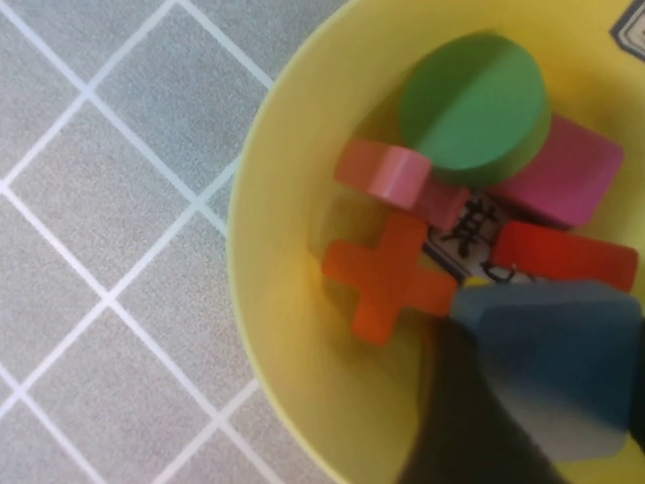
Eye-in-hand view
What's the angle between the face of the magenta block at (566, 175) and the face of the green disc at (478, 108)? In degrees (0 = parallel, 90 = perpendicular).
7 degrees
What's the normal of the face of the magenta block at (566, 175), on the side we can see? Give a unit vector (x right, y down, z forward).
(-0.12, -0.04, -0.99)
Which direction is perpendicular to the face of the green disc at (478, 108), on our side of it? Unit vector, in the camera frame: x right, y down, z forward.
(-0.22, -0.10, -0.97)
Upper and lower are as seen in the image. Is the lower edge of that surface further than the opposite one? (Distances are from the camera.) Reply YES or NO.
NO
